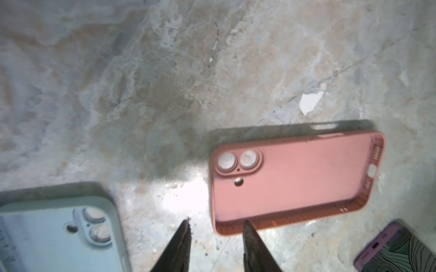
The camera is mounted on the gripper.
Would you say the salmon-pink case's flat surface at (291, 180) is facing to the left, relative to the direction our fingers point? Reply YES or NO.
NO
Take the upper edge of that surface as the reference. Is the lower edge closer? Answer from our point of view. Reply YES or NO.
NO
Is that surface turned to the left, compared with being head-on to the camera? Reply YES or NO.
NO
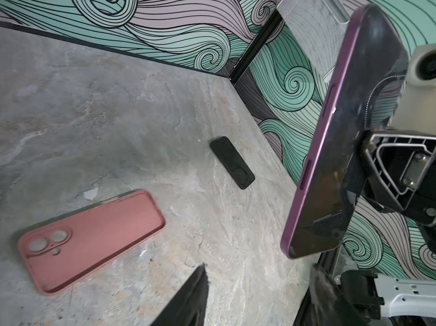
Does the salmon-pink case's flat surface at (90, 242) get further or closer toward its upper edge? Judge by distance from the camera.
further
